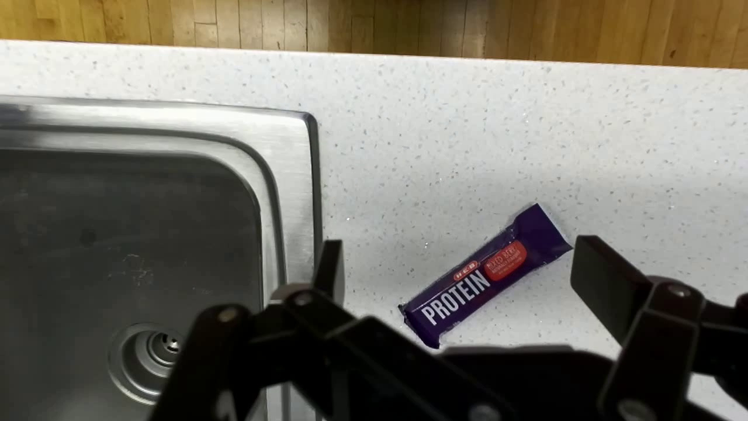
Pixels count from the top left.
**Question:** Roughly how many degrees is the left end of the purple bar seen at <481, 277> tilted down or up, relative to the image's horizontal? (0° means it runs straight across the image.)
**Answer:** Down by 37°.

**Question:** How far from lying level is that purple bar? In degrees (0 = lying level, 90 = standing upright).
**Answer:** 1°.

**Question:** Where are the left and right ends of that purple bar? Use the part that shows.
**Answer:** <411, 331> and <554, 222>

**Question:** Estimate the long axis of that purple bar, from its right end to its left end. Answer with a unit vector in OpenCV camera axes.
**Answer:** [-0.75, 0.64, 0.19]

